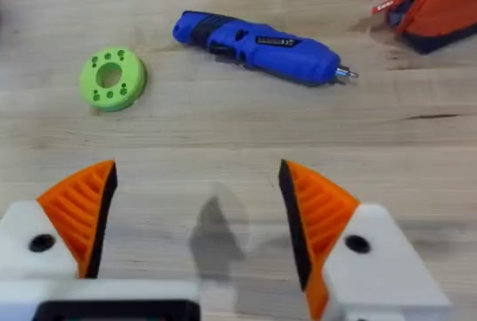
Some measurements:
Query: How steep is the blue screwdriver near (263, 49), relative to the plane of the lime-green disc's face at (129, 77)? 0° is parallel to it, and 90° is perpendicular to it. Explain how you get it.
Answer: Ends: right (356, 79); left (175, 20)
Axis, left to right (right, down, forward): [0.90, 0.40, -0.18]
Other normal: [-0.09, -0.23, -0.97]
Result: 0 degrees
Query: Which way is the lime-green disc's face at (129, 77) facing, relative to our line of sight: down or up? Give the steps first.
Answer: Normal (right, down, forward): [-0.09, -0.23, -0.97]
Result: up
